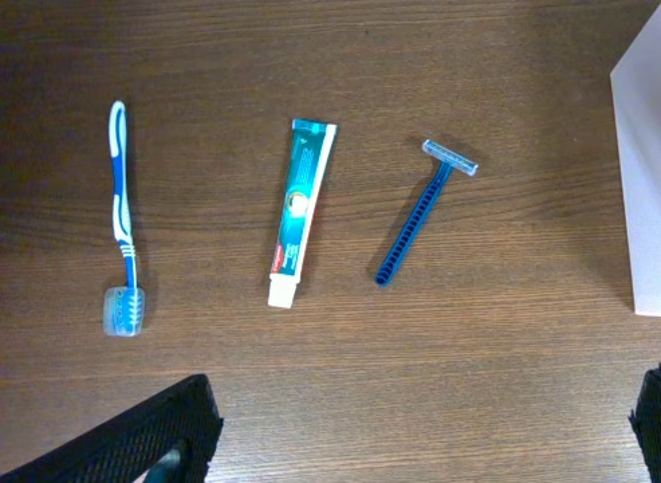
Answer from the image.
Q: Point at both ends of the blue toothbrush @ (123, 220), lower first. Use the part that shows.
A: (130, 336) and (115, 100)
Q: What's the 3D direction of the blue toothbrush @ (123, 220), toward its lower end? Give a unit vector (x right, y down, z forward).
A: (0.13, 0.97, -0.18)
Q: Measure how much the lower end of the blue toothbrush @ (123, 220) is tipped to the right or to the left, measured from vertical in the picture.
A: To the right by 4°
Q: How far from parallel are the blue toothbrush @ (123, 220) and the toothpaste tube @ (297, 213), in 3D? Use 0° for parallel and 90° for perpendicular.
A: 18°
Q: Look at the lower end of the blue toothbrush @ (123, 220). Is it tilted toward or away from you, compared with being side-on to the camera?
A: Toward me
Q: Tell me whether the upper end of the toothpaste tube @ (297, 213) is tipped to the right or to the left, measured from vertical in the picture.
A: To the right
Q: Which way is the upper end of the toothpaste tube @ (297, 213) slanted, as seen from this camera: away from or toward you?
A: Away from me
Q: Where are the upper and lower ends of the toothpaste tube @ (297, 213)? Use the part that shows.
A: (317, 120) and (278, 307)
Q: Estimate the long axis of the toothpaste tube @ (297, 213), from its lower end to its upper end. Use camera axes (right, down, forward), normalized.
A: (0.17, -0.97, 0.19)
